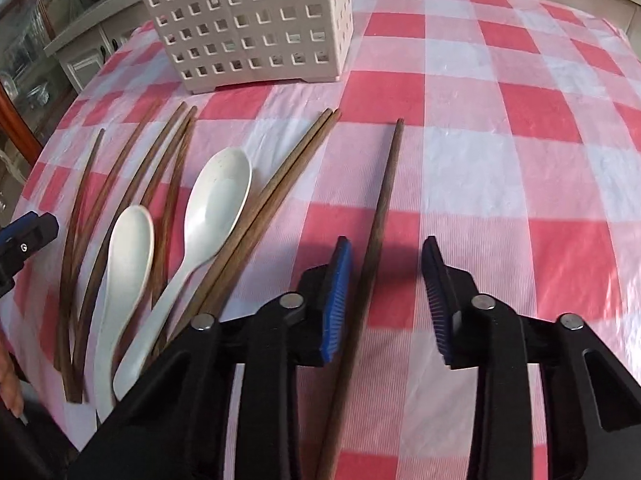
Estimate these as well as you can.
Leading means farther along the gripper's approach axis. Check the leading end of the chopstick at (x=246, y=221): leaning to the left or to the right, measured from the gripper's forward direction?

To the right.

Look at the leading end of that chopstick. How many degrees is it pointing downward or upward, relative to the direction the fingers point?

37 degrees upward.

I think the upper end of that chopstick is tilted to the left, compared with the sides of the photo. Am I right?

Nope.

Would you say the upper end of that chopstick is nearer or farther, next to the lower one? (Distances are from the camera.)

Farther.

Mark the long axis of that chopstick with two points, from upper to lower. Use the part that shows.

(x=332, y=107) and (x=175, y=341)

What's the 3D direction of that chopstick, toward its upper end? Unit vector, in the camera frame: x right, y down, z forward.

[0.47, -0.83, 0.30]

